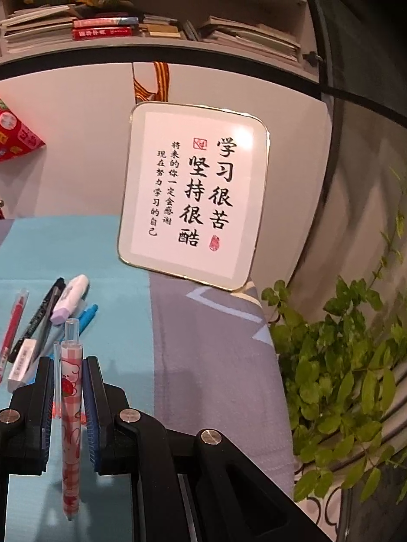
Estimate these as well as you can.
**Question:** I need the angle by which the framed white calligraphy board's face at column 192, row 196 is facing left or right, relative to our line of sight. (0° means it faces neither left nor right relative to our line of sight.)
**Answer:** left by 4°

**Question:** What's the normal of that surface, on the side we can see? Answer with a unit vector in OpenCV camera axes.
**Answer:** (-0.03, 0.20, -0.98)

